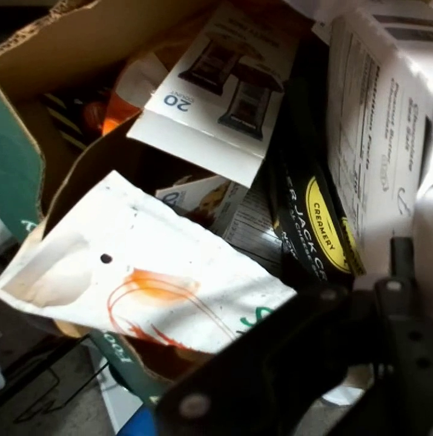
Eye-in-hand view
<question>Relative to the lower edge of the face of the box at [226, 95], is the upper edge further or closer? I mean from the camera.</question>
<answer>Further.</answer>
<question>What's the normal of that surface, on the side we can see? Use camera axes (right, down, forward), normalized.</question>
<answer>[0.19, -0.65, -0.73]</answer>
